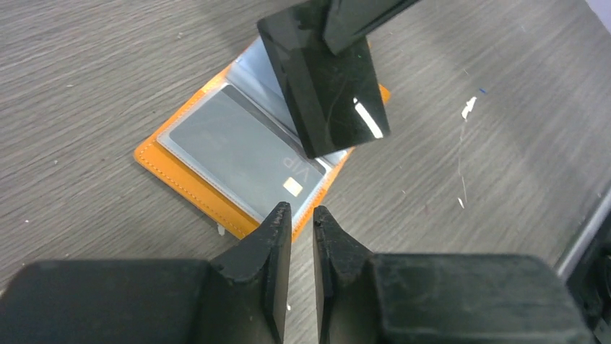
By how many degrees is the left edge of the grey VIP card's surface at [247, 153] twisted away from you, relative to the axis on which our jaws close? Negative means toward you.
-21
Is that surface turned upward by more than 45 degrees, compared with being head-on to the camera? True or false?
false
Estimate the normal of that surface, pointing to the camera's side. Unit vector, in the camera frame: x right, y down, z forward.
[0.35, -0.29, -0.89]
